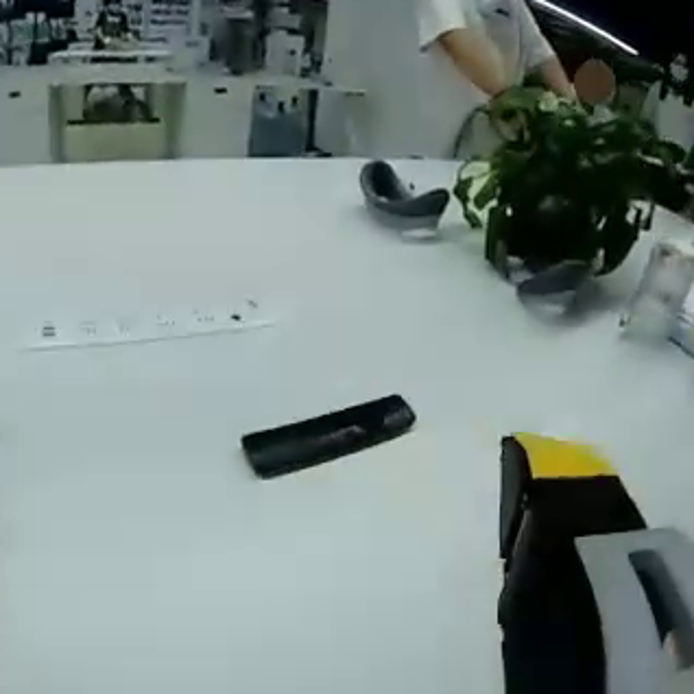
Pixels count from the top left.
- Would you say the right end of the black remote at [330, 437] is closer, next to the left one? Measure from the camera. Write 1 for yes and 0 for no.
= 0
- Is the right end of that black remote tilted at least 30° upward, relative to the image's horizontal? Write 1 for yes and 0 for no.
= 0
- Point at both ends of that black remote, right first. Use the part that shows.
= [411, 407] and [246, 461]
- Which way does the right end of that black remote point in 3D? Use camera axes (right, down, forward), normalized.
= [0.84, -0.22, 0.49]
